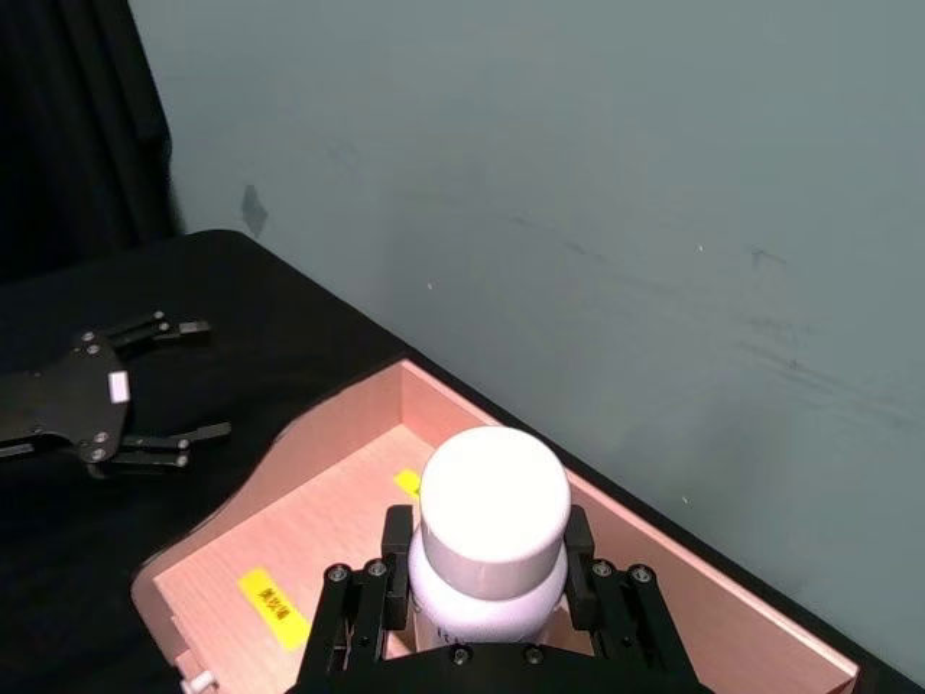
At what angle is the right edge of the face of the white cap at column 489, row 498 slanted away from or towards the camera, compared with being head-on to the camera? away by 2°
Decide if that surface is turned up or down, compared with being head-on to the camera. up
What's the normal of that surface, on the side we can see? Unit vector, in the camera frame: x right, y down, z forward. x=-0.01, y=-0.71, z=-0.70
